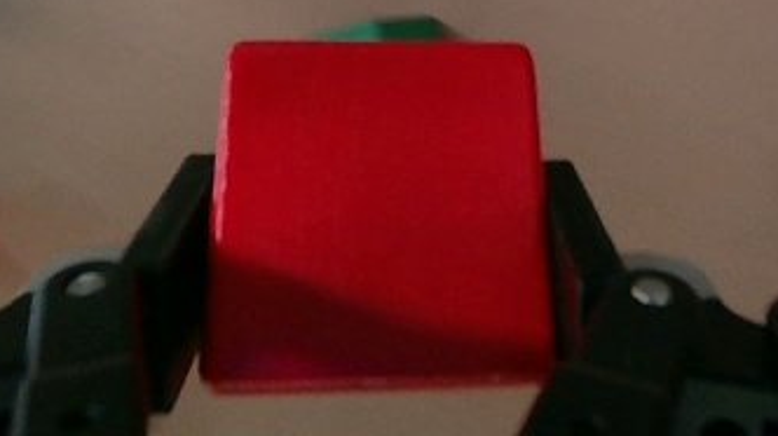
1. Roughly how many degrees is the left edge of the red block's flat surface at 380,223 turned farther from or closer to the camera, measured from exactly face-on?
1° farther from the camera
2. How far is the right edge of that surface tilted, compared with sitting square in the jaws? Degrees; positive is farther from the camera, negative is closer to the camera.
3
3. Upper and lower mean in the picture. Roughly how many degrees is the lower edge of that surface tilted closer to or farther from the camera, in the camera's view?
6° closer to the camera
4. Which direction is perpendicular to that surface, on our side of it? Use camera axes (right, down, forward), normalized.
x=0.00, y=-0.11, z=-0.99
